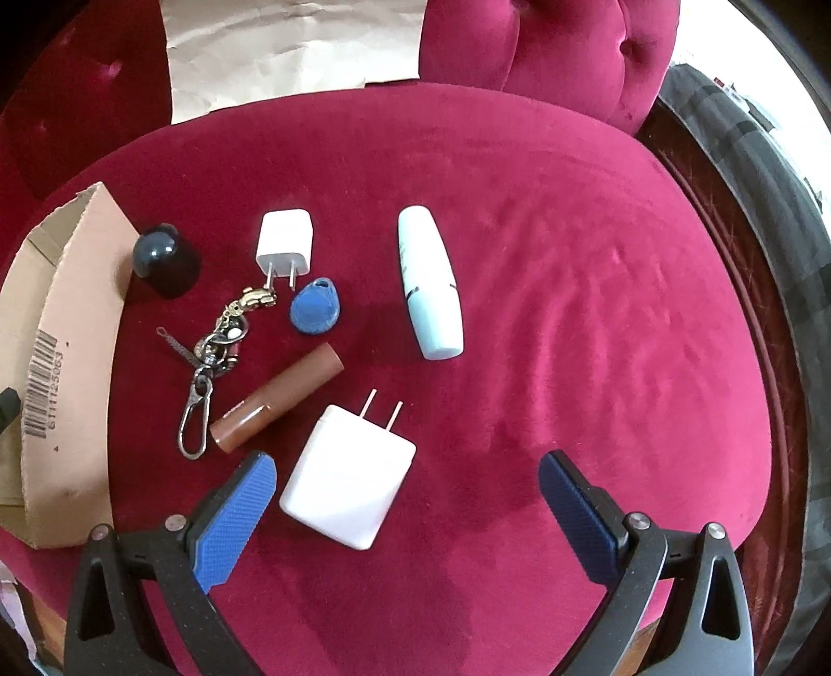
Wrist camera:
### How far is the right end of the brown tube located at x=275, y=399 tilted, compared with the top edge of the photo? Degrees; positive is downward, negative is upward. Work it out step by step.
Ends: right x=337, y=355; left x=215, y=444
Result: -36

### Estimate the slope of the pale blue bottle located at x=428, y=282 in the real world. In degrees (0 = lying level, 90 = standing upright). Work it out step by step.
Ends: upper x=411, y=205; lower x=444, y=359
Axis, lower to upper (right, down, forward): [-0.16, -0.93, 0.32]
Up: [0.12, -0.37, -0.92]
Result: 2 deg

